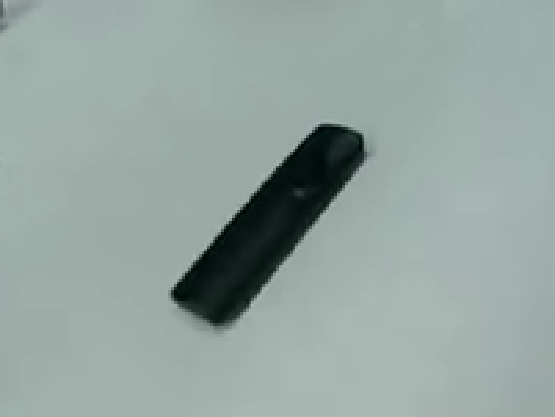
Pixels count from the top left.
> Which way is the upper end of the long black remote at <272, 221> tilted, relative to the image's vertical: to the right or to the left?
to the right
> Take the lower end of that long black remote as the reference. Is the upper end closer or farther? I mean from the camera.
farther
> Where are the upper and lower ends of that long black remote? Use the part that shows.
<349, 126> and <196, 318>
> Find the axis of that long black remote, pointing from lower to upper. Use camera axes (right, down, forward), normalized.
[0.57, -0.70, 0.43]
